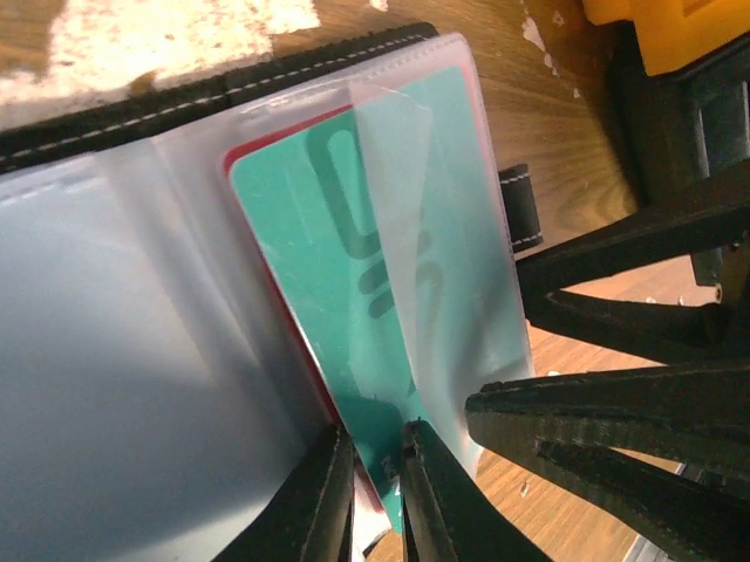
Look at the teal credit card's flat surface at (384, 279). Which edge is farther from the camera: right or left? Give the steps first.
Normal (right, down, forward): (0.66, 0.12, -0.74)
Result: Right.
